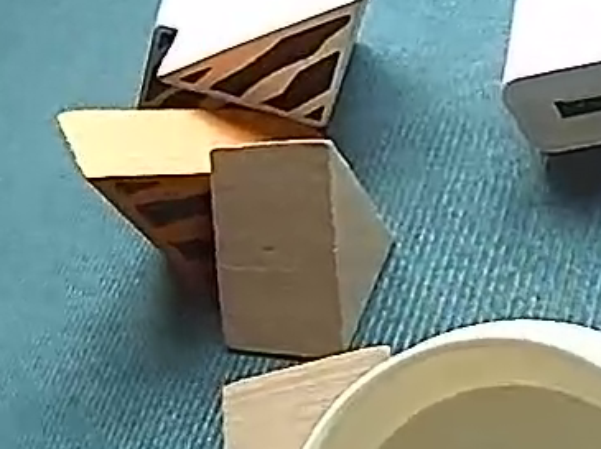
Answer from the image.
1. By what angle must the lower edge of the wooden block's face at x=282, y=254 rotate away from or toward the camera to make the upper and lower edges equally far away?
Turn it 10 degrees toward the camera.
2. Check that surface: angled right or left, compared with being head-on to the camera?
Left.
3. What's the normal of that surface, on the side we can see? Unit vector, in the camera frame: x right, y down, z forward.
x=-0.61, y=0.11, z=-0.78
